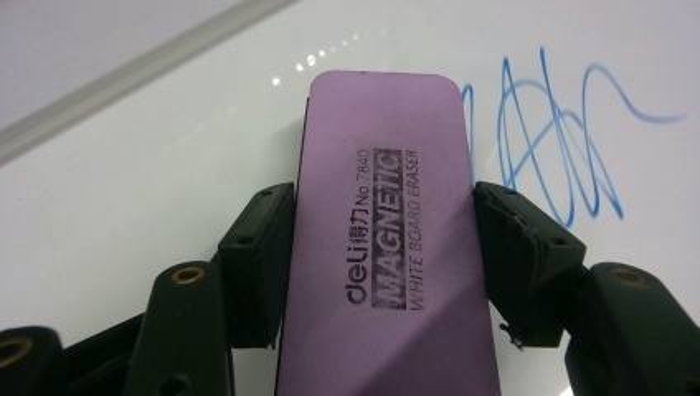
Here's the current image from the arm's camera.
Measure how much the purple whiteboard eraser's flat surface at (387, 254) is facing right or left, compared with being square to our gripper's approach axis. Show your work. Normal (right, down, forward): (0.02, -0.42, -0.91)
Fingers: (0.00, -0.30, 0.95)
Result: 1° right.
